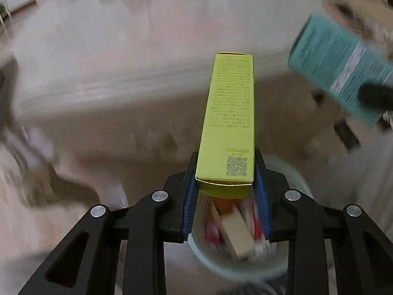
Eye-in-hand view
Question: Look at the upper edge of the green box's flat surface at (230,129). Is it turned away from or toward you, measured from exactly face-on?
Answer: Away from me.

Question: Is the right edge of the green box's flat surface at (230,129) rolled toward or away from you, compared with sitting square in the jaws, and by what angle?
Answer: 0 degrees.

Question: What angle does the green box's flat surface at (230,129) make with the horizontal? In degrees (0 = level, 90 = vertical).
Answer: 5 degrees.

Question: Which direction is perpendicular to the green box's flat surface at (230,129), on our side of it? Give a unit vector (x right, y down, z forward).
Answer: (-0.11, -0.46, -0.88)

